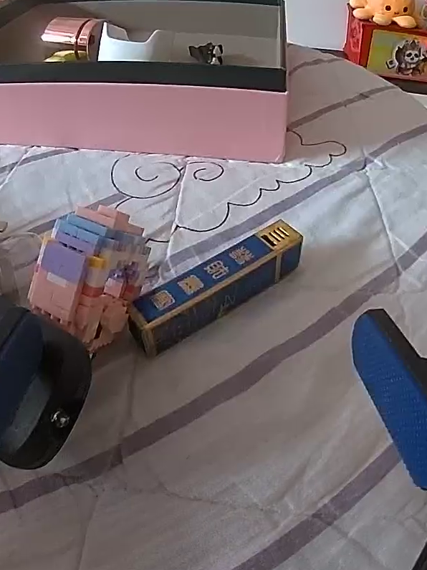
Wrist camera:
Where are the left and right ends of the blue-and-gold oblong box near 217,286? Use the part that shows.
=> 133,337 and 299,232
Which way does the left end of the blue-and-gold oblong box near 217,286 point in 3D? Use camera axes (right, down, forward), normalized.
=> x=-0.78, y=0.49, z=-0.38
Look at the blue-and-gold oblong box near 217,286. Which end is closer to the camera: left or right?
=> left
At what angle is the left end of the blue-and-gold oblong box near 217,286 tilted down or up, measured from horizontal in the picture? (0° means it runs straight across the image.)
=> 32 degrees down
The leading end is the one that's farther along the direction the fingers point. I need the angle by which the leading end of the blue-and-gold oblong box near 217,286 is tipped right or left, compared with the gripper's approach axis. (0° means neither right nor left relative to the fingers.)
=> 57 degrees right
